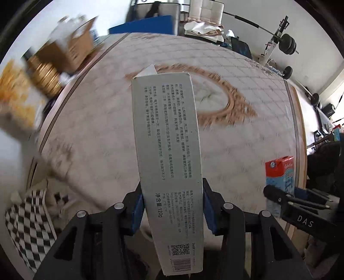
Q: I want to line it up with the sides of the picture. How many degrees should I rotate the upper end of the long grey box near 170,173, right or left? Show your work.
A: Ends: upper 161,69; lower 182,274
Result: turn it 6 deg right
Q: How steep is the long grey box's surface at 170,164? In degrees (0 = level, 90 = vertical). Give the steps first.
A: Normal (right, down, forward): [0.03, -0.03, -1.00]
Up: [0.00, -0.35, -0.94]
Result: 18 deg
